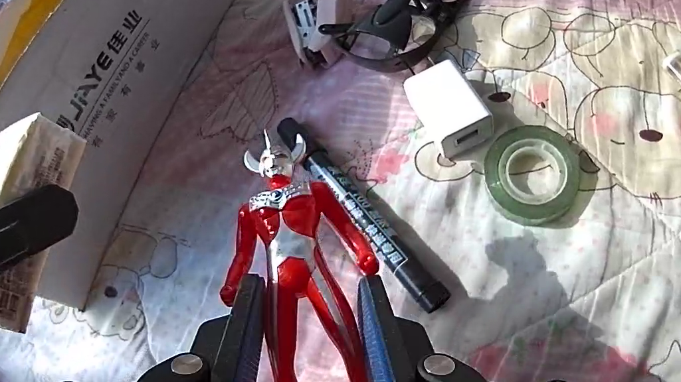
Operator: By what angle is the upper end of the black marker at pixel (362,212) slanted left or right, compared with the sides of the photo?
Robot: Left by 39 degrees
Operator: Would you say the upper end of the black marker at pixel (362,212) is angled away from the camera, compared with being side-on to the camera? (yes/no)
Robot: Yes
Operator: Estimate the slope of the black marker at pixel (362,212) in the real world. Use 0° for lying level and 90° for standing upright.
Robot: 1 degree
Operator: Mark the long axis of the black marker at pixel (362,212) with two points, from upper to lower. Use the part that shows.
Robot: (285,117) and (437,308)
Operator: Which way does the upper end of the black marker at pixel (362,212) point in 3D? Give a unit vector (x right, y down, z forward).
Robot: (-0.53, -0.67, 0.53)
